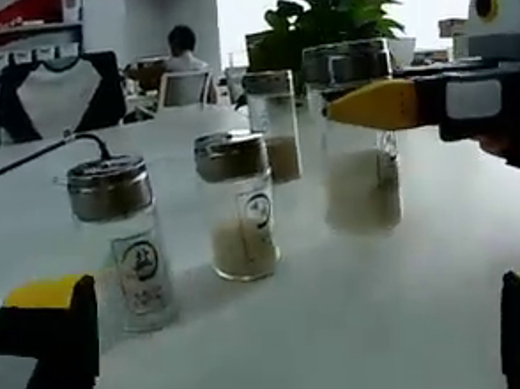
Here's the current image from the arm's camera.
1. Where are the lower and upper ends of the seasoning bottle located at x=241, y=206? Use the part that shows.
x=249, y=280 and x=234, y=131
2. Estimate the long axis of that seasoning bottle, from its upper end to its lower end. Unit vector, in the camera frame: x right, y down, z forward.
x=0.07, y=0.96, z=0.27
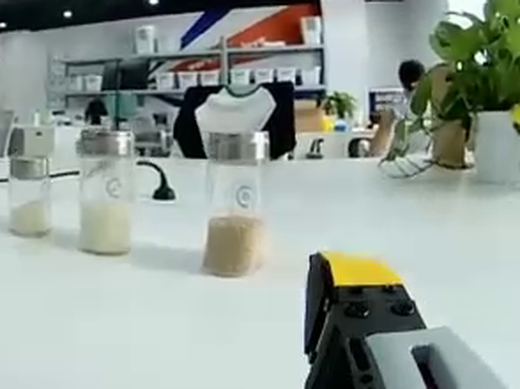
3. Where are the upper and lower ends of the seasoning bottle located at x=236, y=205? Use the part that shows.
x=235, y=133 and x=233, y=276
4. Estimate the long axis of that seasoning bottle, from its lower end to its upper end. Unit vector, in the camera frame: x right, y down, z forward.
x=-0.01, y=-0.98, z=-0.20
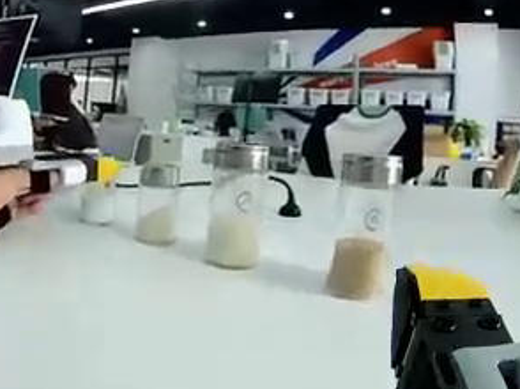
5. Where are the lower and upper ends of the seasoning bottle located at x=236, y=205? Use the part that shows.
x=228, y=268 and x=242, y=143
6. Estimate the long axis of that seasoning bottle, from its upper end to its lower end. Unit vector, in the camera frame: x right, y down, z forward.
x=-0.10, y=0.98, z=0.18
